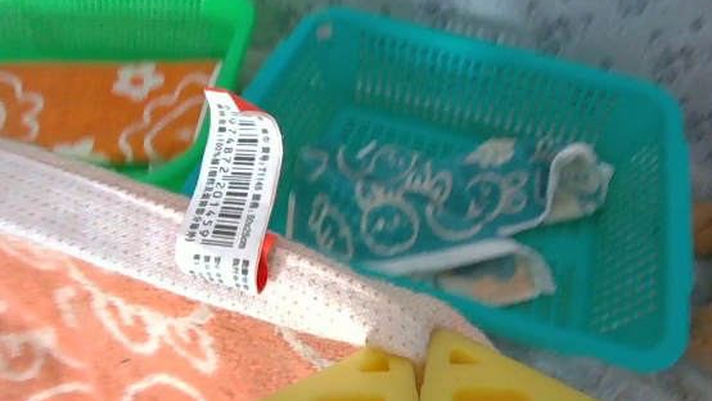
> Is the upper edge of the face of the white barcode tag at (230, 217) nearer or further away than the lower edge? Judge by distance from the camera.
further away
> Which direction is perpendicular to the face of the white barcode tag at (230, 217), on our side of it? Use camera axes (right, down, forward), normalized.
[0.04, -0.43, -0.90]
